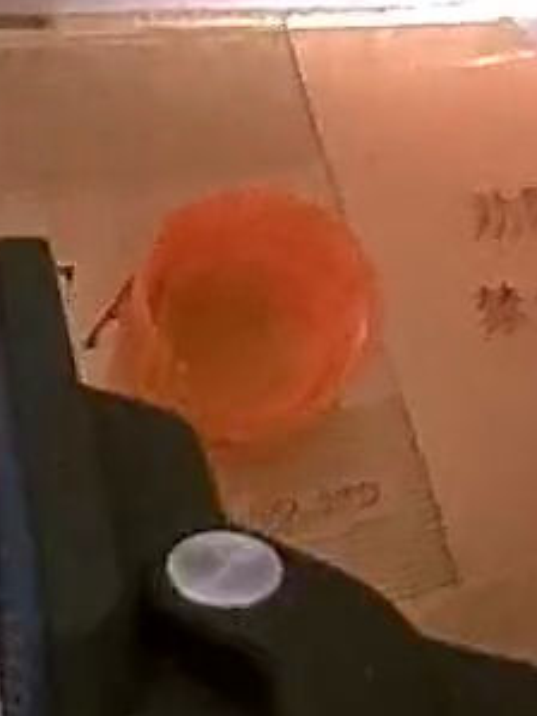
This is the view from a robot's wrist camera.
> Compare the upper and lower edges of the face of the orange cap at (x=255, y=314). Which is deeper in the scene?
upper
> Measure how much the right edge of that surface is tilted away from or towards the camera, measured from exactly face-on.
away by 18°
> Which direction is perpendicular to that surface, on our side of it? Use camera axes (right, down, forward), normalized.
(0.30, -0.31, -0.90)
